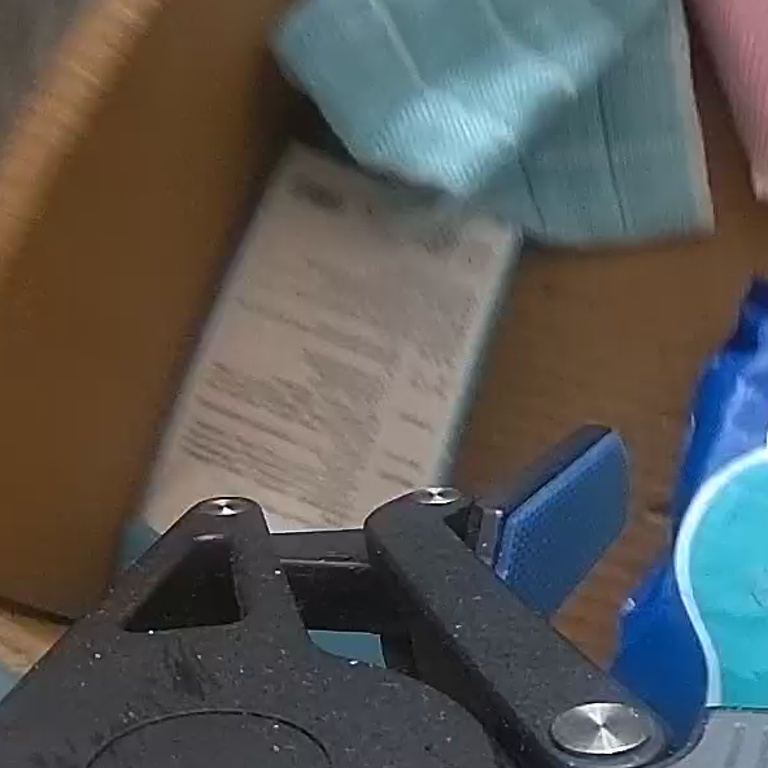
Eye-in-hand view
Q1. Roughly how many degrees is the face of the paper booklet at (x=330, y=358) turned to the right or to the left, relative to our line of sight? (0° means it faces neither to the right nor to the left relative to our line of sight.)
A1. 3° to the left.

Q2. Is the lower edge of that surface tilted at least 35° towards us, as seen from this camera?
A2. No.

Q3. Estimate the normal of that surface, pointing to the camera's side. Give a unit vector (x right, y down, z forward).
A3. (0.01, -0.29, -0.96)

